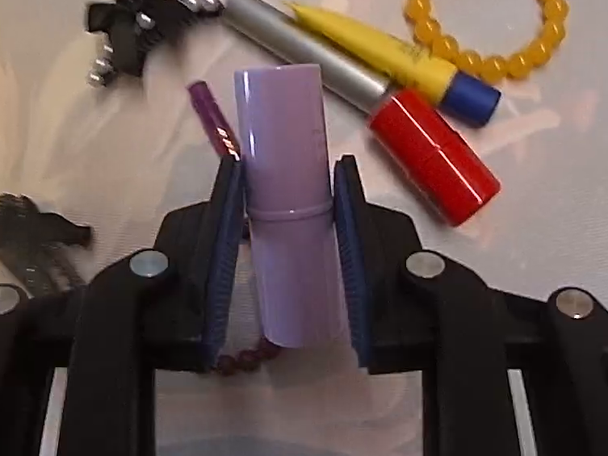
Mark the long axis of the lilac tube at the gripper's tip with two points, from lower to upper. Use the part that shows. (310,346) and (273,67)
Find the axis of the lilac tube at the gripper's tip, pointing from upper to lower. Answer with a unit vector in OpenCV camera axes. x=0.12, y=0.93, z=0.35
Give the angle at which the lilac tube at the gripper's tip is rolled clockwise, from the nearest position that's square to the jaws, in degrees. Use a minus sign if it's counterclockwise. -8
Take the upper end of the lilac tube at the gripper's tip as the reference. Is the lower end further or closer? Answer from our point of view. Further
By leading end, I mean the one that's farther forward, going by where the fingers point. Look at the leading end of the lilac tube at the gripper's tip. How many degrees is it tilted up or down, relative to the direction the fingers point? Up by 75 deg
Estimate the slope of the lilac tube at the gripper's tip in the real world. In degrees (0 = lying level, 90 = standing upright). 24 deg
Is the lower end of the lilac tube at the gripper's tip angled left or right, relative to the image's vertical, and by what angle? Right by 8 deg
